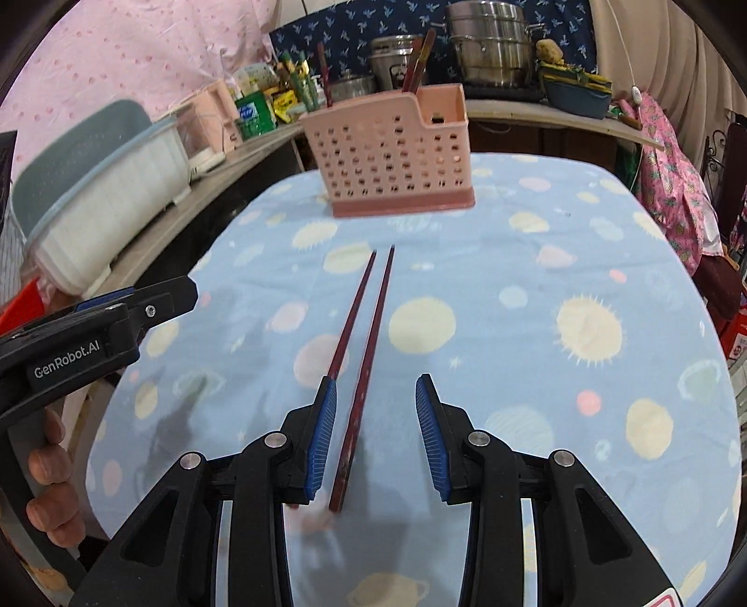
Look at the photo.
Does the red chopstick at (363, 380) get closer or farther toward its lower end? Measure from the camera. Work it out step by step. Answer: Ends: lower (334, 512); upper (392, 246)
Axis, upper to lower (right, down, forward): x=-0.18, y=0.75, z=-0.64
Result: closer
